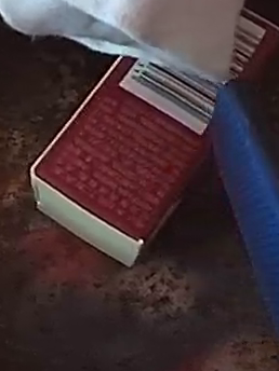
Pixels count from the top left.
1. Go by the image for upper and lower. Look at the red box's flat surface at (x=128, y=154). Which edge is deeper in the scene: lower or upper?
The upper edge
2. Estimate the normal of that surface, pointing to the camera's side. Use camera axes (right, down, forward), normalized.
(0.10, -0.23, -0.97)
